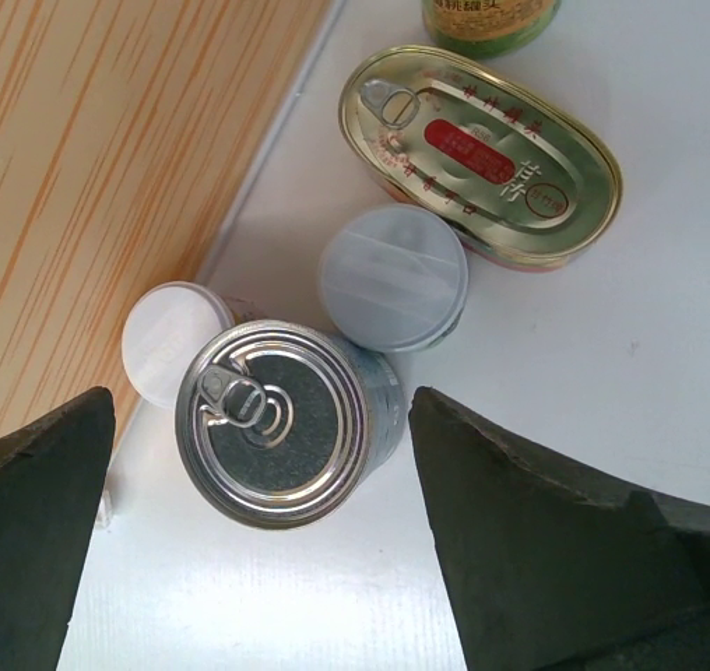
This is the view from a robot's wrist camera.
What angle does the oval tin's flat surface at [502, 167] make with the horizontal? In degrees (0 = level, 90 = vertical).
2 deg
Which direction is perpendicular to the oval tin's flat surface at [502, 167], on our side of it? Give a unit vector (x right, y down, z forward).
(-0.24, -0.05, -0.97)
